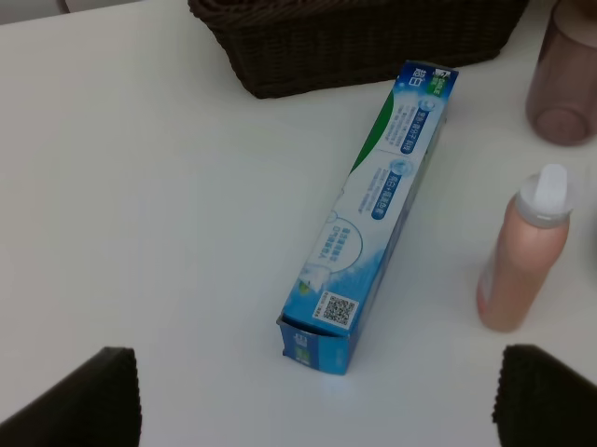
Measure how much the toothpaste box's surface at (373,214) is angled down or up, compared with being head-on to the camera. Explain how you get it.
Normal (right, down, forward): (-0.06, -0.59, -0.80)
Result: 37 deg up
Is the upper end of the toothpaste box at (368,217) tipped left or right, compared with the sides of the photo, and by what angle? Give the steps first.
Ends: upper (434,63); lower (305,365)
Result: 23 deg right
